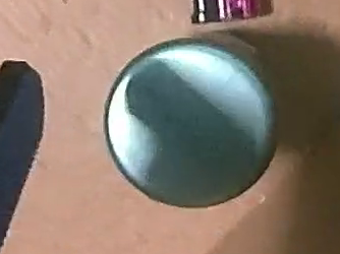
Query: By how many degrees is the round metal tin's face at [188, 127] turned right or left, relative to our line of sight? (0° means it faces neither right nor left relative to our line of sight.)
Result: 7 degrees left
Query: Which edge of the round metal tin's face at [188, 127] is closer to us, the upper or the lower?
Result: the upper edge
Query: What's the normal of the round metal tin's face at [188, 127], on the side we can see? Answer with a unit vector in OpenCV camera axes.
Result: (-0.15, 0.19, -0.97)
